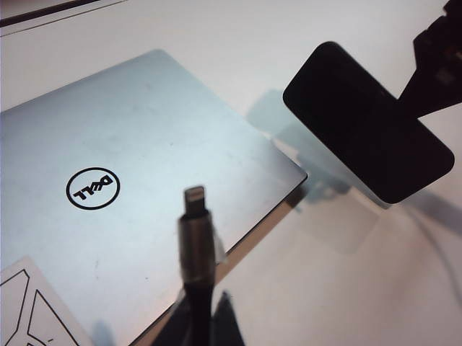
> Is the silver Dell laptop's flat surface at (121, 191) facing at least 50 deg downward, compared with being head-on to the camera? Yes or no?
no
